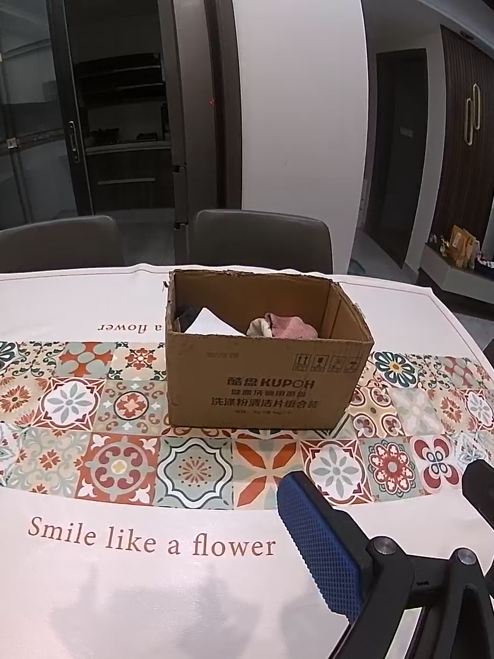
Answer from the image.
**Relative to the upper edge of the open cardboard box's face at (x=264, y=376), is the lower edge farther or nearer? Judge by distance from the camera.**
farther

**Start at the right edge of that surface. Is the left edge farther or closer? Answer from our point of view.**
closer

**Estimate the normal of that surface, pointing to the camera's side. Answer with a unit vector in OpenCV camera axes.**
(0.10, 0.60, -0.79)

